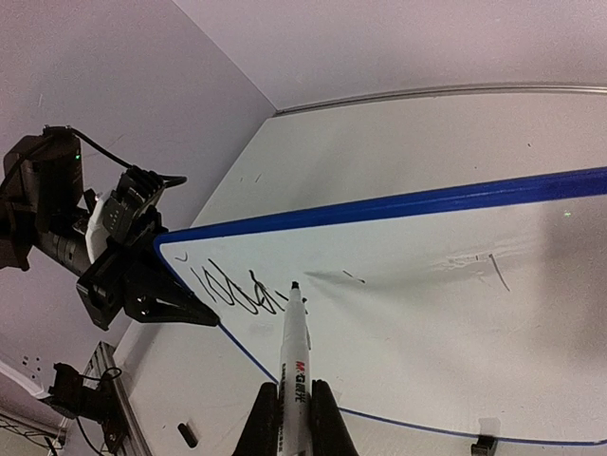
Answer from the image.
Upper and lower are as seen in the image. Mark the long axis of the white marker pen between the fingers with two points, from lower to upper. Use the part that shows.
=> (293, 455) and (296, 282)
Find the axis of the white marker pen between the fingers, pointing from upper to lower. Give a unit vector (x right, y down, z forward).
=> [0.02, 0.39, -0.92]
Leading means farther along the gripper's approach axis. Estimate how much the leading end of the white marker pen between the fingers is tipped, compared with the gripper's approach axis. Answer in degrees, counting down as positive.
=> 3
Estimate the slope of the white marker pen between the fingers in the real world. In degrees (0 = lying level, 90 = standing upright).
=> 19 degrees.
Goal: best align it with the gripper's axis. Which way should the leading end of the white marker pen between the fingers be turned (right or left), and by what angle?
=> Turn it left by 1 degree.
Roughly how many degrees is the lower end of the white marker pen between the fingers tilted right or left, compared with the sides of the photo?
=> Left by 1 degree.
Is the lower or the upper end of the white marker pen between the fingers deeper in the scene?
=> Upper.
